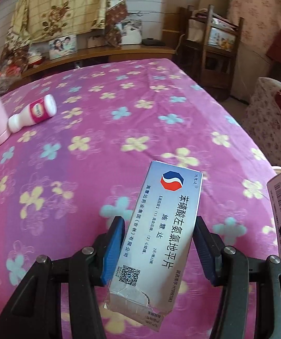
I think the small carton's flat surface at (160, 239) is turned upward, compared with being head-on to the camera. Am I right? Yes.
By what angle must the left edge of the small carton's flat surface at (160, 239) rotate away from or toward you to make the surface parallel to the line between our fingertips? Turn it away from me by 3°.
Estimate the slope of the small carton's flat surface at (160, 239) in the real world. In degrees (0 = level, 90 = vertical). 4°.
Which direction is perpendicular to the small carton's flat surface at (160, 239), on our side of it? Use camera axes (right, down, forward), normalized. [-0.02, -0.57, -0.82]
